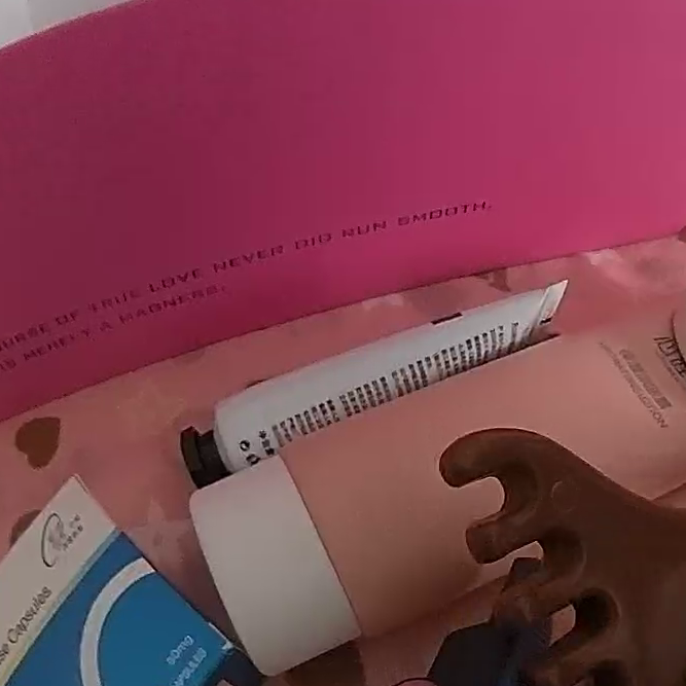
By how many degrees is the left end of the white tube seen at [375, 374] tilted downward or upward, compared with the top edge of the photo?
down by 22 deg
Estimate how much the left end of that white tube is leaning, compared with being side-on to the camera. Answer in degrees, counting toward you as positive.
4
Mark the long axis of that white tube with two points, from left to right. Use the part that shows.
[183, 456] and [572, 301]
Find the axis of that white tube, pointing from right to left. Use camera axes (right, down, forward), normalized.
x=-0.94, y=0.34, z=-0.04
